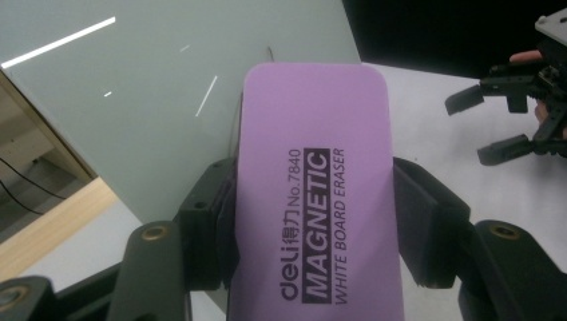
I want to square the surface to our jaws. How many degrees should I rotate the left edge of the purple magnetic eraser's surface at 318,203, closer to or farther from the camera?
turn it 4° farther from the camera
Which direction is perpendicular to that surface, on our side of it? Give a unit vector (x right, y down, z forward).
[0.06, -0.21, -0.98]
